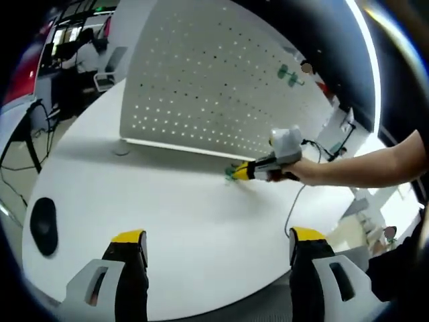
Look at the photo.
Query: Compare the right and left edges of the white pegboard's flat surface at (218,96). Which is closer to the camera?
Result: left
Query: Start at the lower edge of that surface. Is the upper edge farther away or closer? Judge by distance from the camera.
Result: closer
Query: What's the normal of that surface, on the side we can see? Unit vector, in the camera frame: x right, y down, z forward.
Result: [0.28, 0.67, -0.68]
